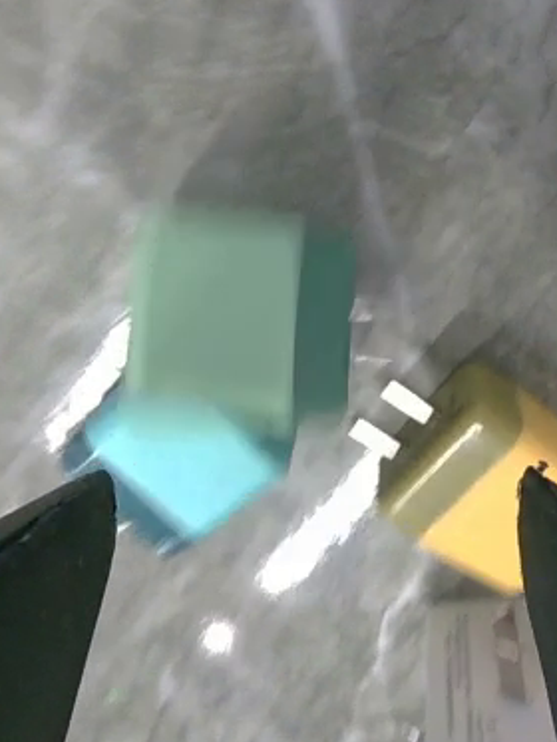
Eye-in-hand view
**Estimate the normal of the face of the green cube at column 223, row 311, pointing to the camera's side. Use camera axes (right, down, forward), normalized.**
(-0.14, -0.03, -0.99)

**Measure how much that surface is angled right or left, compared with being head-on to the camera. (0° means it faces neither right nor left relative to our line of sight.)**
12 degrees left

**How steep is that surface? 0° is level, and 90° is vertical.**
28 degrees

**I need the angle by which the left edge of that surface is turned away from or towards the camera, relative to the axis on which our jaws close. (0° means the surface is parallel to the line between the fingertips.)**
3 degrees away from the camera

